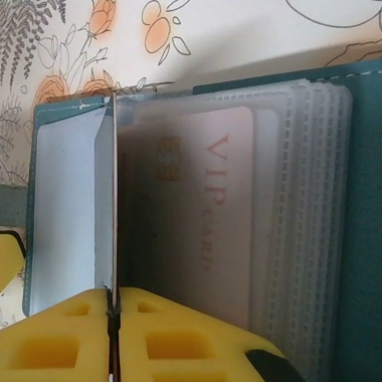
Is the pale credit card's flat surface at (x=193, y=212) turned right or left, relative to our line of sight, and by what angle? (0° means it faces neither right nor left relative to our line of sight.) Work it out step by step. Normal (right, down, forward): x=-0.68, y=-0.01, z=-0.74
Result: 42° left
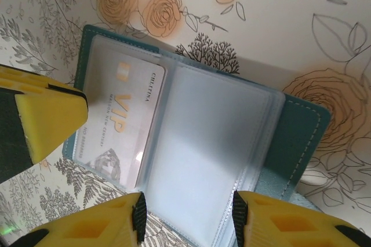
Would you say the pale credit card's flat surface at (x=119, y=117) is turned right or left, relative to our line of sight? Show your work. Normal (right, down, forward): x=-0.43, y=0.17, z=-0.89
Result: left
